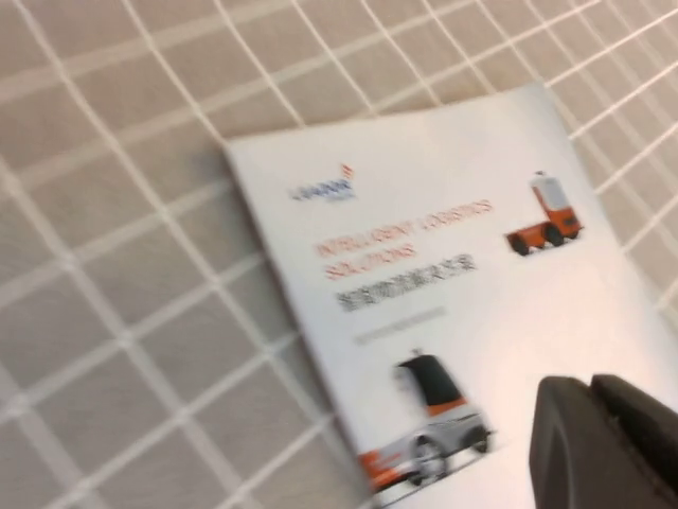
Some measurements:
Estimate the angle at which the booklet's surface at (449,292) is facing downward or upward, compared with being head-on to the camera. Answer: 27° upward
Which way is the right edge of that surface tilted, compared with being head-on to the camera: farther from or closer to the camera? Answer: farther from the camera
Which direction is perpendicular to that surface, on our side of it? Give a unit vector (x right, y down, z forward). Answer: (0.36, -0.44, -0.82)
